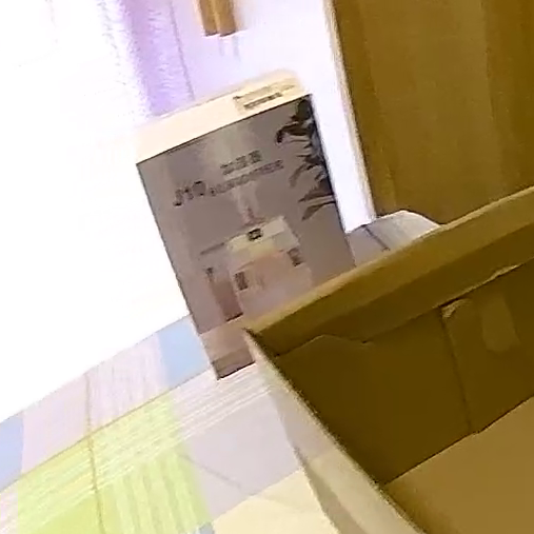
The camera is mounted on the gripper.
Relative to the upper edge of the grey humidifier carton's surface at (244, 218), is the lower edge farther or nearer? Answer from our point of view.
farther

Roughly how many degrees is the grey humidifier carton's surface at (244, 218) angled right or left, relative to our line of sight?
10 deg right

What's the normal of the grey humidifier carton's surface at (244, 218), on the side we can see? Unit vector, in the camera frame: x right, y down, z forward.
x=0.20, y=0.32, z=-0.93

